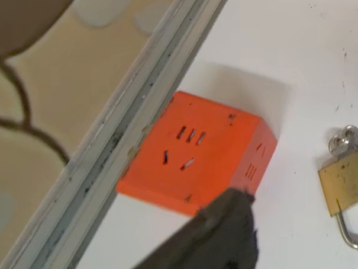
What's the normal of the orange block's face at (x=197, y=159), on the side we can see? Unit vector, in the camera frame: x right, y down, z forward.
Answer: (-0.33, -0.31, -0.89)
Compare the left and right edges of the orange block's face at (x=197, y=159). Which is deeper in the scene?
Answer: left
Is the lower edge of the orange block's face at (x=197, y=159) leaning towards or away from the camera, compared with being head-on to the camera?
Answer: towards
